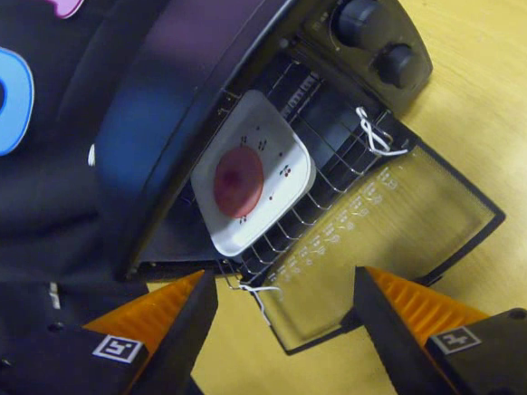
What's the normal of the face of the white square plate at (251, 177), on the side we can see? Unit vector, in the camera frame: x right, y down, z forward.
[-0.67, -0.11, -0.73]

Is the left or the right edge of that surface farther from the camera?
Left

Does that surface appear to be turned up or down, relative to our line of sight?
Up

